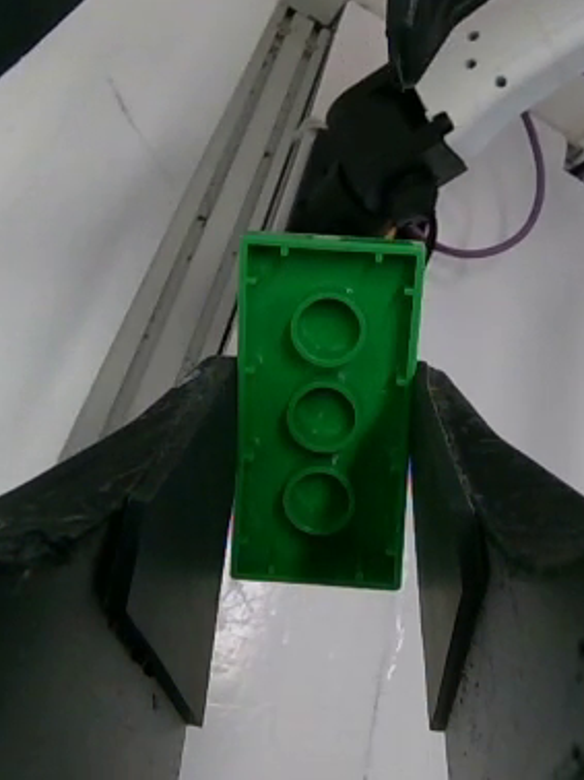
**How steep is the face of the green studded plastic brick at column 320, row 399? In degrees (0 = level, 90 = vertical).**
52°.

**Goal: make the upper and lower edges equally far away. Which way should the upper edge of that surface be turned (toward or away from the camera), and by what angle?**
Turn it 17° away from the camera.

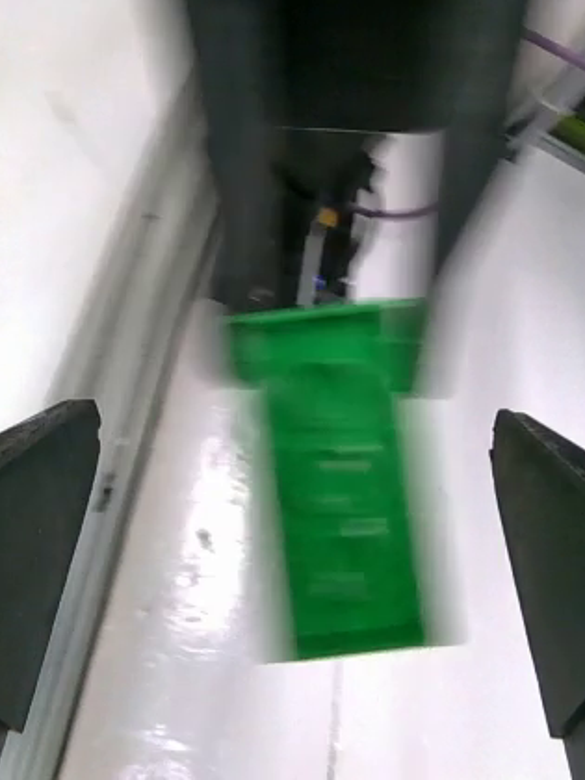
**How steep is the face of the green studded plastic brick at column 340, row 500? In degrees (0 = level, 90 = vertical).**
40°.

